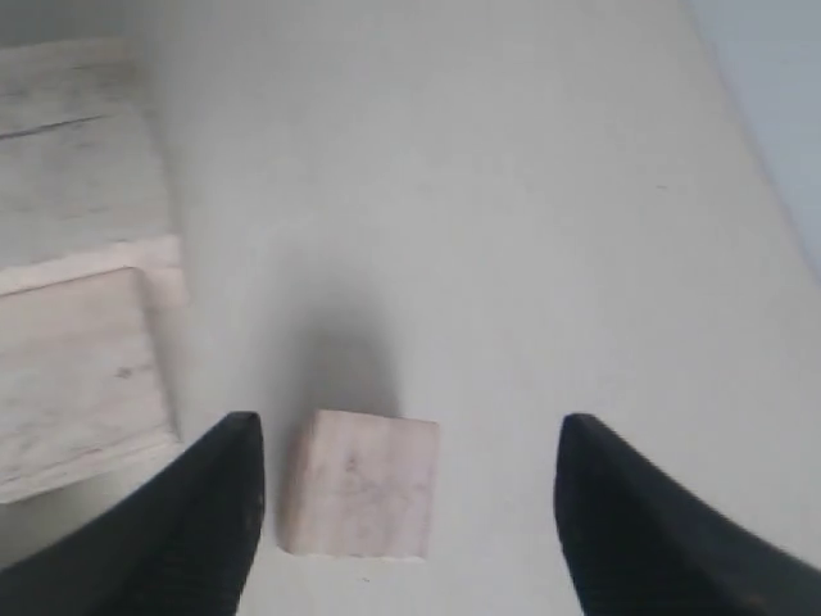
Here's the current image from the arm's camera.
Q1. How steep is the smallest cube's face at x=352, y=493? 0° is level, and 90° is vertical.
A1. 2°

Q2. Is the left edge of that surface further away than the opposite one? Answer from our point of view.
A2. No

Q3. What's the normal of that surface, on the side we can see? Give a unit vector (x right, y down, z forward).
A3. [0.30, -0.29, -0.91]

